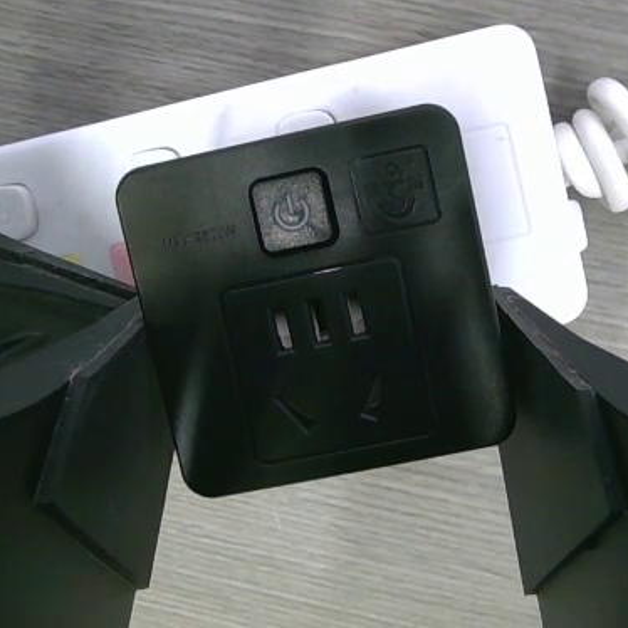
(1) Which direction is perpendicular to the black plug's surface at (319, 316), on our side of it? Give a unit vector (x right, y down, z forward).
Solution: [-0.10, 0.18, -0.98]
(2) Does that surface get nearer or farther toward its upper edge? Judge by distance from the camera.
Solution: nearer
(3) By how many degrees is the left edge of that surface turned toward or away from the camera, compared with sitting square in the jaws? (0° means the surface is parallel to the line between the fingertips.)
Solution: away by 3°
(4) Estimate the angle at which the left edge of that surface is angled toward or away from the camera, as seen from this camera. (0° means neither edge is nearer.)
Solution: away by 5°
